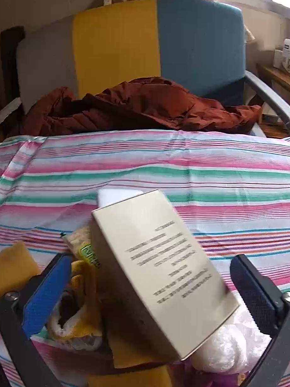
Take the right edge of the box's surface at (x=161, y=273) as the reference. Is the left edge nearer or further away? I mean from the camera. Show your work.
Normal (right, down, forward): x=0.24, y=-0.59, z=-0.77
Result: nearer
